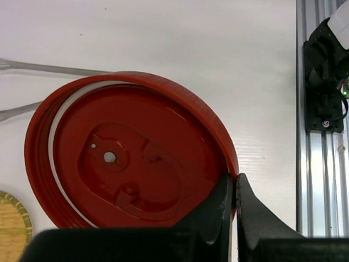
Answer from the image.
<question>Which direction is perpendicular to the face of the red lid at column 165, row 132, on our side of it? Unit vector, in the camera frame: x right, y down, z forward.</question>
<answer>(-0.31, 0.34, -0.89)</answer>
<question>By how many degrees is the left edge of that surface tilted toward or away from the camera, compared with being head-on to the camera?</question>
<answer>away by 21°</answer>
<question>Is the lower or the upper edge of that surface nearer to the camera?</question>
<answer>upper</answer>
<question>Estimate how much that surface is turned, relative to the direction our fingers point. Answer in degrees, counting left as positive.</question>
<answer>7</answer>
